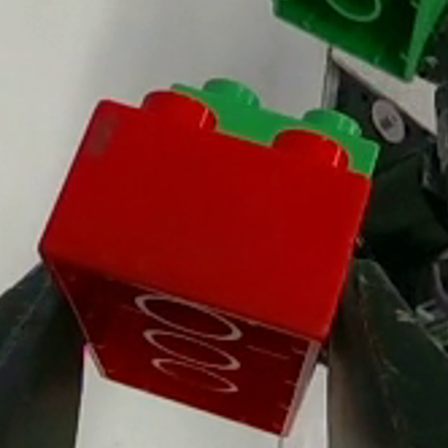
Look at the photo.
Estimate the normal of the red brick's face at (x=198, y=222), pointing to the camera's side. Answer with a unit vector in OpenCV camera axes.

x=0.02, y=-0.35, z=-0.93

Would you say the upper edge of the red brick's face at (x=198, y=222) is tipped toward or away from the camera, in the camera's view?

away

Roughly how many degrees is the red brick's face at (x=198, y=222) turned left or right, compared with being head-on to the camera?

0°

